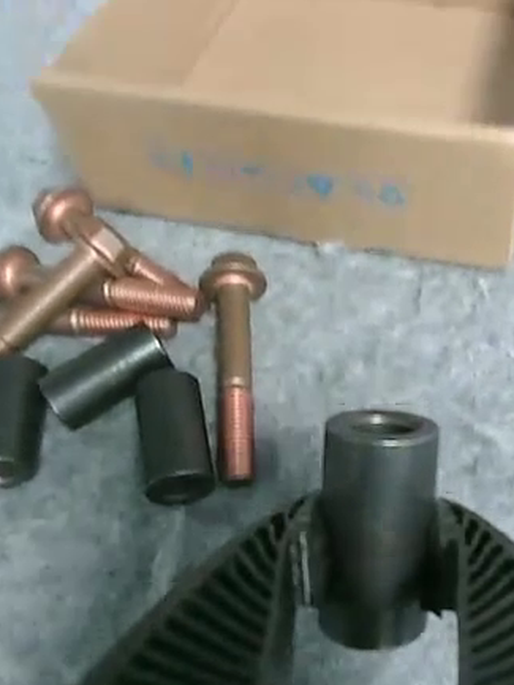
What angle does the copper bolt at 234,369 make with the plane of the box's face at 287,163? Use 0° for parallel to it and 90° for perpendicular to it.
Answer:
68 degrees
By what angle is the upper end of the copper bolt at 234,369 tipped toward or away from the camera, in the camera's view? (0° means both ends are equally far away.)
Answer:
away by 31 degrees
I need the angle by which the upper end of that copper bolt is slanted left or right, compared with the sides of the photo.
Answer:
left by 1 degree
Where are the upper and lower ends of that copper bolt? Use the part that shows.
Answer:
231,253 and 236,483
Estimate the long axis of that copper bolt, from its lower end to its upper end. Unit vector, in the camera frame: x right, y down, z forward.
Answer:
[-0.03, -0.84, 0.54]
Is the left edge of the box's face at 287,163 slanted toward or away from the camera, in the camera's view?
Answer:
away
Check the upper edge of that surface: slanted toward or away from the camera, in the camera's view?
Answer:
toward
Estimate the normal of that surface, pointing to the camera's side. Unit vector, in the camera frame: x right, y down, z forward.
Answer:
[-0.35, 0.80, -0.49]
